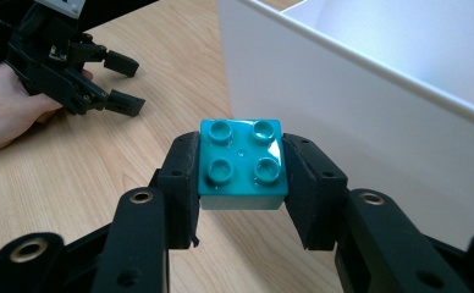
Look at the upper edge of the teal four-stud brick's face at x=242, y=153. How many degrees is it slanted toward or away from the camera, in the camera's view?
29 degrees away
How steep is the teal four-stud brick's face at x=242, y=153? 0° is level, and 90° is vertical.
9 degrees
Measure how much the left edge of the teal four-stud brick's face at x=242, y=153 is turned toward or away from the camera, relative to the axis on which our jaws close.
2 degrees away
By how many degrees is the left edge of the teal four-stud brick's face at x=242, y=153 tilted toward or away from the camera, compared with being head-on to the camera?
4 degrees toward
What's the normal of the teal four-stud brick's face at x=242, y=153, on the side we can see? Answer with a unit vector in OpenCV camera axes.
x=0.04, y=-0.51, z=-0.86
